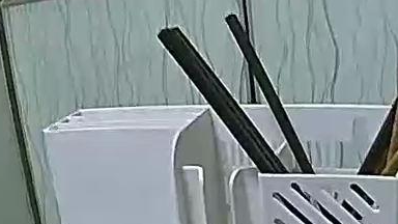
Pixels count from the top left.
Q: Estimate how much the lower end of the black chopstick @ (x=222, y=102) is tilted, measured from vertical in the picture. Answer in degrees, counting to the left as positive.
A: -38
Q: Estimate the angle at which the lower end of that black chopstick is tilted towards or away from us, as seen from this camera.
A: 7 deg away from us
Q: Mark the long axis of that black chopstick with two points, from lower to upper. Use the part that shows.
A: (x=278, y=177) and (x=164, y=28)
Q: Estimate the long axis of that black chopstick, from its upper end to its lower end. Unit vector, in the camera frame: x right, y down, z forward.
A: x=0.61, y=0.78, z=0.12
